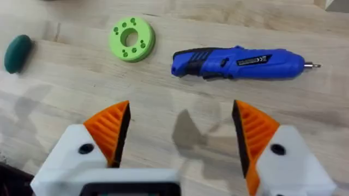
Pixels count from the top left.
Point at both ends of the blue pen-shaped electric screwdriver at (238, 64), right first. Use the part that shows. (320, 65) and (171, 62)
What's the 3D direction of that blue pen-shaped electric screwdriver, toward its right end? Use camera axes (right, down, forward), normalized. [0.96, 0.07, -0.28]
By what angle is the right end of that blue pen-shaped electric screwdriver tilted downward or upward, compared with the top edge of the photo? 1° down
